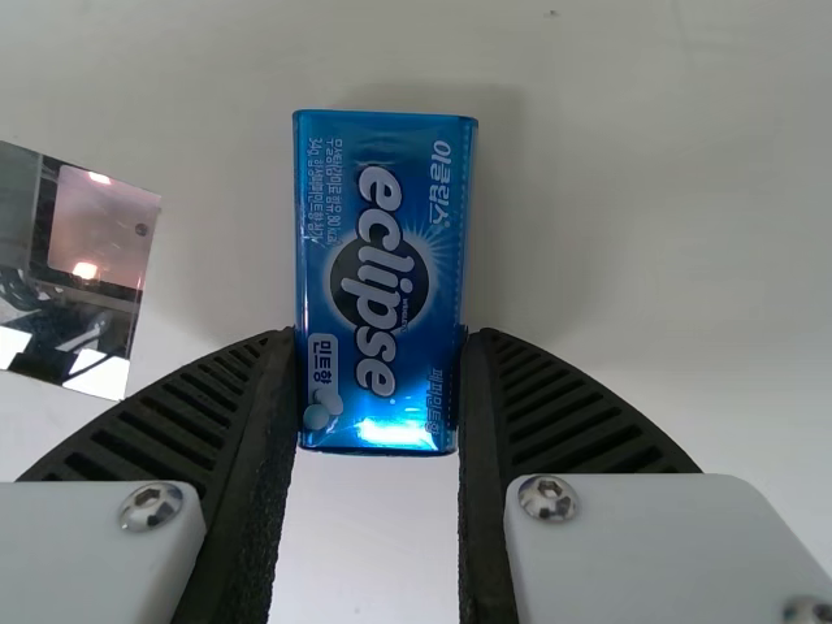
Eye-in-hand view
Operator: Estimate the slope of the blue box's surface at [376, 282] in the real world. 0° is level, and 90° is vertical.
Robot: 1°.
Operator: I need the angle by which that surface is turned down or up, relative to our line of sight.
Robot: Down by 10°.
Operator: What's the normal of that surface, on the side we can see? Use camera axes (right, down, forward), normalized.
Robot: x=0.01, y=0.22, z=-0.98
